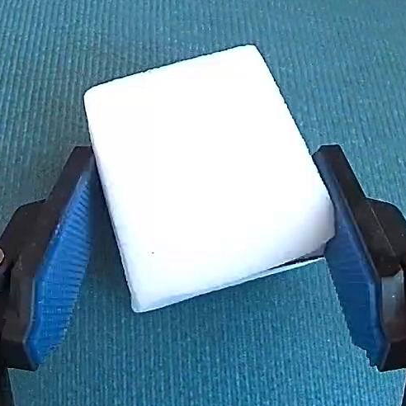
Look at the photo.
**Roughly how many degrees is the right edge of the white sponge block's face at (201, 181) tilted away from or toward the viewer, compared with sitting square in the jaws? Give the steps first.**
Normal (right, down, forward): x=0.03, y=-0.27, z=-0.96
Line between the fingertips: x=1.00, y=0.00, z=0.00
Result: away from the viewer by 2 degrees

